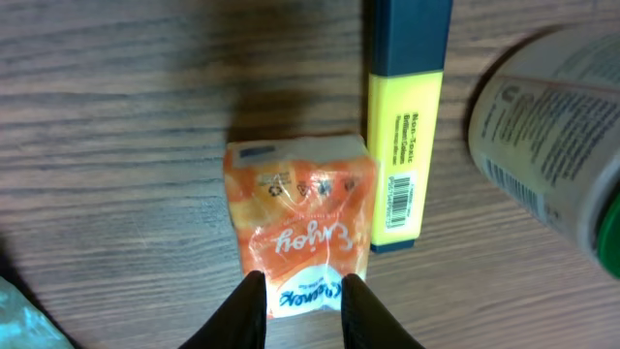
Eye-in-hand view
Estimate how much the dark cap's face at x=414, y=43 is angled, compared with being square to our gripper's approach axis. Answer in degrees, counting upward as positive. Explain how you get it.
Normal (right, down, forward): x=0.16, y=0.47, z=-0.87
Fingers: x=0.00, y=-0.42, z=0.91
Result: -4
